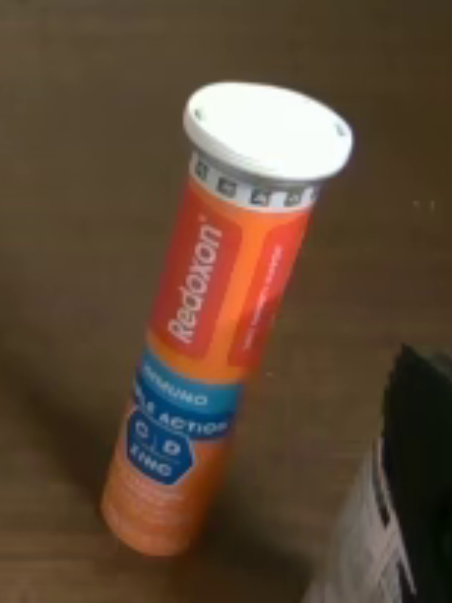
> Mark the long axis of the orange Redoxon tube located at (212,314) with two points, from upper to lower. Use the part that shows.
(284,88) and (135,550)
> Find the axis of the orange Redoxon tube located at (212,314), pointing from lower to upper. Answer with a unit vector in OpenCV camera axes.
x=0.25, y=-0.70, z=-0.66
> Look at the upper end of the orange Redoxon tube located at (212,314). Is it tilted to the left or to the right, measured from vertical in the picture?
To the right.
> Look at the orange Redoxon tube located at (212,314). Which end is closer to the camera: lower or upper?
The upper end.
